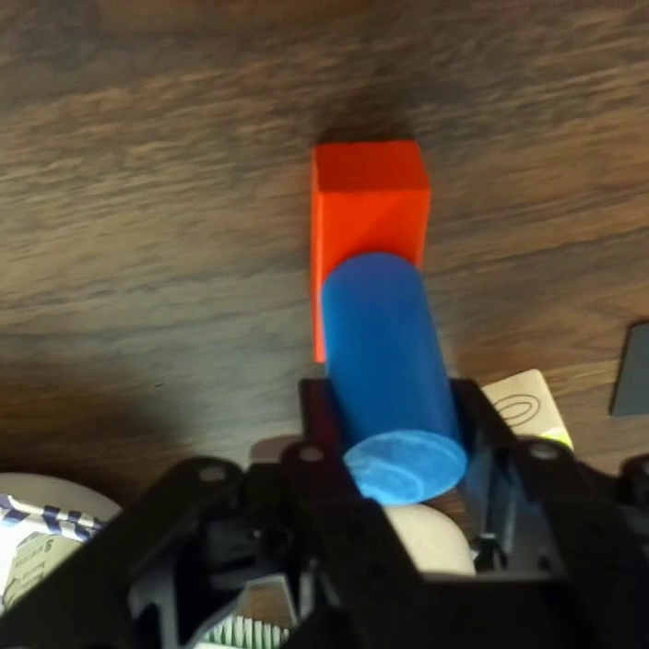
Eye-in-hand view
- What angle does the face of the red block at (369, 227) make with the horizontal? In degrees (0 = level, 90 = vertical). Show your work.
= Normal (right, down, forward): (0.04, 0.64, -0.77)
Up: (0.07, 0.65, -0.76)
Result: 2°.
